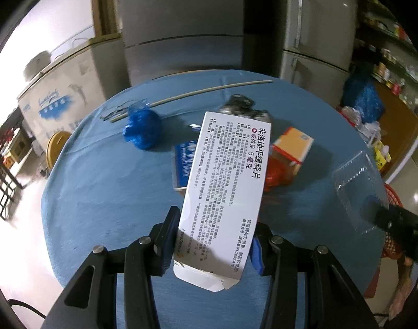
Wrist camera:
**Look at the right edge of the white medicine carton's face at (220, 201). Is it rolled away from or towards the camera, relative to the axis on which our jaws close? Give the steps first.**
Normal (right, down, forward): [-0.16, -0.22, -0.96]
Line between the fingertips: [1.00, 0.01, 0.02]
Result: towards

